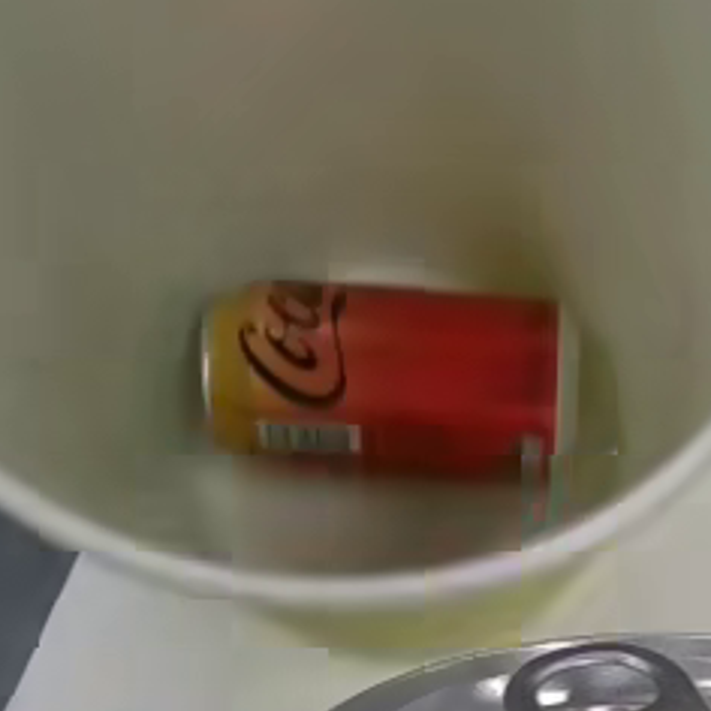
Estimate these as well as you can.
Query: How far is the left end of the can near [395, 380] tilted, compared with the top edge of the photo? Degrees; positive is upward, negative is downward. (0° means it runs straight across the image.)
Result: 4
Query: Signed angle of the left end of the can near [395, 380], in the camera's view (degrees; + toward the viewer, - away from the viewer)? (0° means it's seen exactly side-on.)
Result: -4
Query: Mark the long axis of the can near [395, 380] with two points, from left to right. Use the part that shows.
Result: [204, 366] and [575, 393]
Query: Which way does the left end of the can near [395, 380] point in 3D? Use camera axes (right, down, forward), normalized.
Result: x=-0.99, y=-0.04, z=0.10
